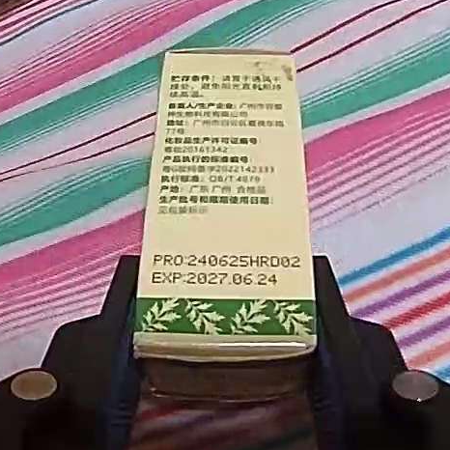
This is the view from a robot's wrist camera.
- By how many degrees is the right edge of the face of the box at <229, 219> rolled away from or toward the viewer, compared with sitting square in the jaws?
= Toward by 1°
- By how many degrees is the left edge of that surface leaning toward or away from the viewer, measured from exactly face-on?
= 0°
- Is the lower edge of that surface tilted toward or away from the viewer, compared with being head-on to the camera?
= Toward
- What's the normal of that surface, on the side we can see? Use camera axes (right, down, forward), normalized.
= (-0.01, -0.50, -0.87)
